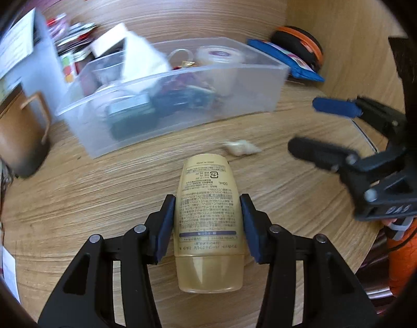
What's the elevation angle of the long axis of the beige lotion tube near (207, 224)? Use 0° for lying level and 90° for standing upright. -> 0°
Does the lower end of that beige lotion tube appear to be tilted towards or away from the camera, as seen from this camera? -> towards the camera
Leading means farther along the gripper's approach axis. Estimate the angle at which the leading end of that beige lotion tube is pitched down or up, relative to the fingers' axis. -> up by 37°
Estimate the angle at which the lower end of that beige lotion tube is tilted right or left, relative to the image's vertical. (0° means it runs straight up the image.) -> right by 1°
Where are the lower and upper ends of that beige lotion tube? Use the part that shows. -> (209, 293) and (207, 153)
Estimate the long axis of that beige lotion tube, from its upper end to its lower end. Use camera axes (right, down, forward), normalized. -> x=0.01, y=0.81, z=-0.58
